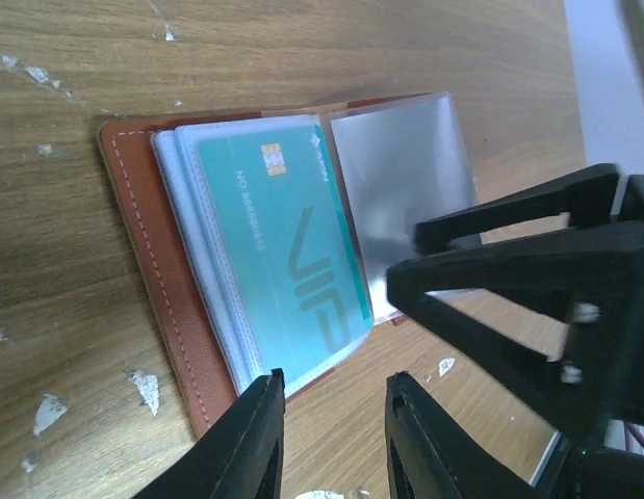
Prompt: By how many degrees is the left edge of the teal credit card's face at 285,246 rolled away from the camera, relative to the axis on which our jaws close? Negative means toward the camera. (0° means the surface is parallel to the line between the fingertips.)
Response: -44

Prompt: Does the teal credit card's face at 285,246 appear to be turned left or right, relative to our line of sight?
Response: right

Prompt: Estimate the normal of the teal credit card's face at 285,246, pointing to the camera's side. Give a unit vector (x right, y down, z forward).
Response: (0.67, -0.05, -0.74)

